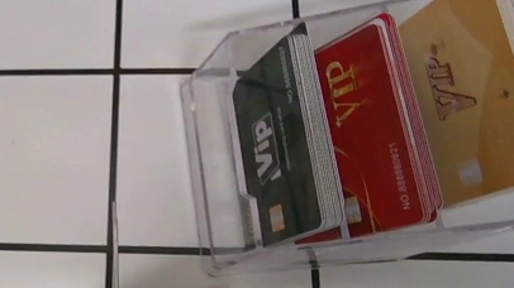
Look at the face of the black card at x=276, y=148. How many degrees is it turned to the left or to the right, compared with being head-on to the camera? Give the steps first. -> Normal (right, down, forward): (-0.82, -0.08, -0.57)
Result: 53° to the left.
